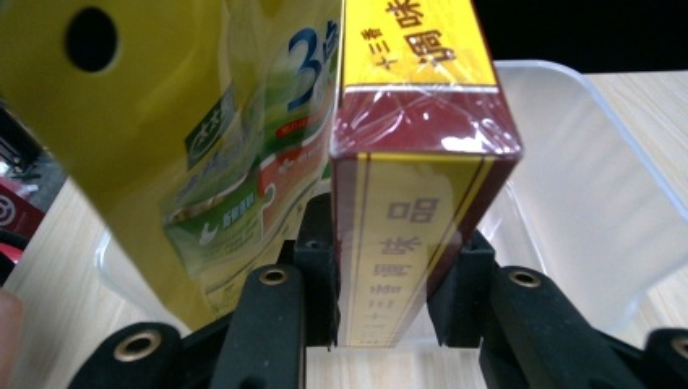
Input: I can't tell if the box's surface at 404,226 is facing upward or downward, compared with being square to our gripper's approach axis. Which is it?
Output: downward
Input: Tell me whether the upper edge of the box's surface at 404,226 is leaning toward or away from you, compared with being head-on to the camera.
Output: toward me
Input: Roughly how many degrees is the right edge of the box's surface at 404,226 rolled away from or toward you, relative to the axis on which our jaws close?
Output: 1° away from me
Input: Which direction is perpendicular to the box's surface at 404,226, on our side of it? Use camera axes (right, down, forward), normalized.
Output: x=0.01, y=0.78, z=-0.62
